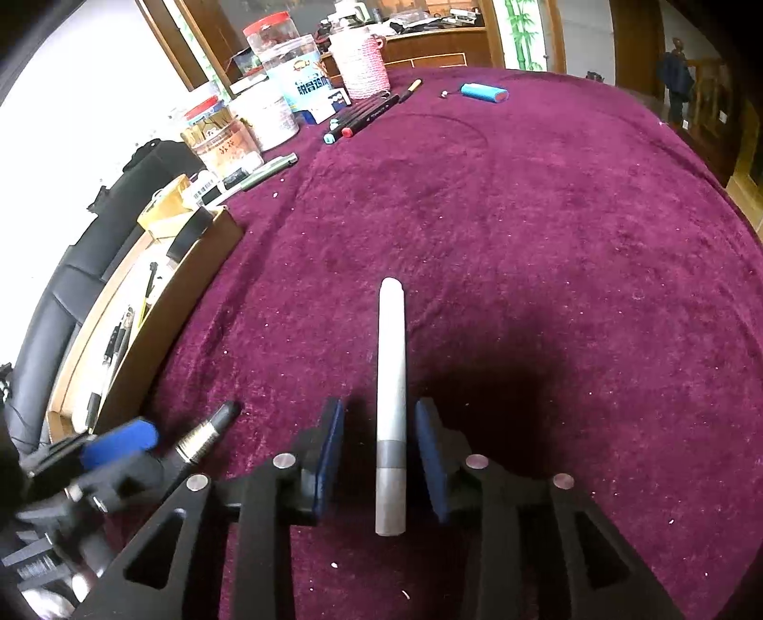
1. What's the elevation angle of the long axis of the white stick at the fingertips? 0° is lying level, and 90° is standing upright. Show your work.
Ends: upper (391, 277); lower (389, 536)
Axis, lower to upper (right, down, forward): x=0.01, y=-0.84, z=0.55
Up: x=-0.26, y=-0.54, z=-0.80
Result: 1°.
